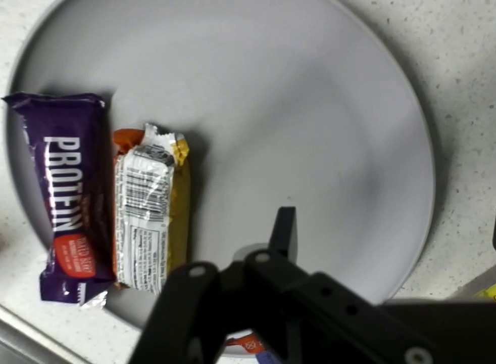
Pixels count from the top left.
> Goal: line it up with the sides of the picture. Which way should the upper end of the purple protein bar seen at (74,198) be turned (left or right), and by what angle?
Turn it 6 degrees right
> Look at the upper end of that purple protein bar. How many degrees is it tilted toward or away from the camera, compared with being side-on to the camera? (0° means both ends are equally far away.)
20 degrees toward
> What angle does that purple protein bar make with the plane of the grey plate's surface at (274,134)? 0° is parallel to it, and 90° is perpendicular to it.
7 degrees
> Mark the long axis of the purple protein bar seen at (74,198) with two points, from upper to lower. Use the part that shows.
(62,92) and (84,303)
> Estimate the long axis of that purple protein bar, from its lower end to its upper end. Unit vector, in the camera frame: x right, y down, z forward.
(0.03, -0.96, -0.29)
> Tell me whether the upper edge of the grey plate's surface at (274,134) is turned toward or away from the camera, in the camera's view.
Toward
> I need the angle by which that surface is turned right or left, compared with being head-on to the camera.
12 degrees left
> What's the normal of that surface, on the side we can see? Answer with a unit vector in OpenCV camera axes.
(-0.26, 0.39, -0.88)
